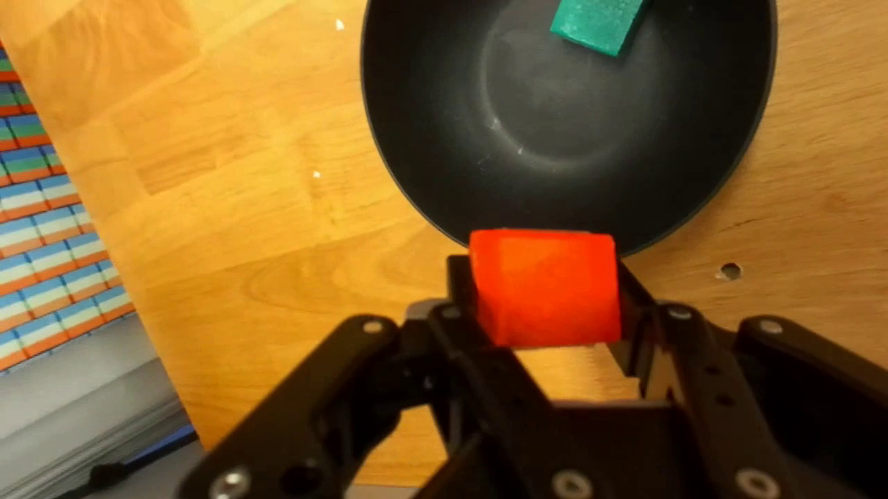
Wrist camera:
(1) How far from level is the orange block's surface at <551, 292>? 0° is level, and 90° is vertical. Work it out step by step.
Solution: Normal (right, down, forward): (0.13, -0.15, -0.98)
Up: (-0.44, 0.33, -0.84)
Result: 45°
